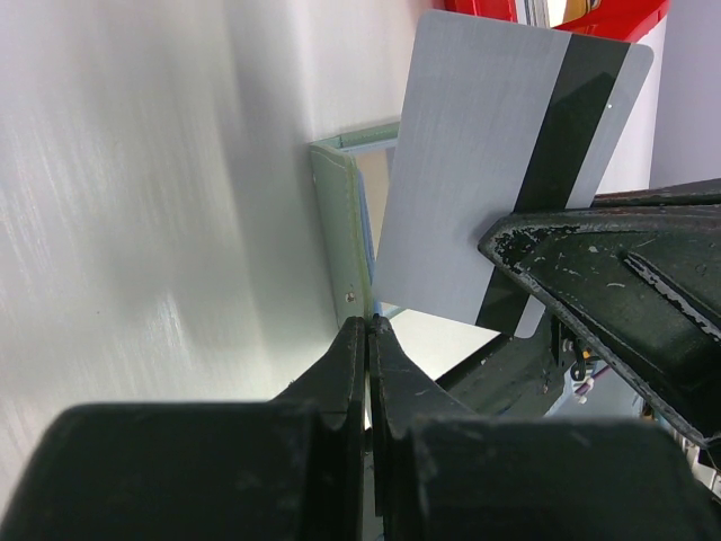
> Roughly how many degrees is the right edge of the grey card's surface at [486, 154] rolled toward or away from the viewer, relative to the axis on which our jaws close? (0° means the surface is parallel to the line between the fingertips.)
9° toward the viewer.
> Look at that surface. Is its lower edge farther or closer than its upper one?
Farther.
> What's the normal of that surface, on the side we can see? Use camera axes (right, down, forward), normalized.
(-0.18, 0.47, -0.87)
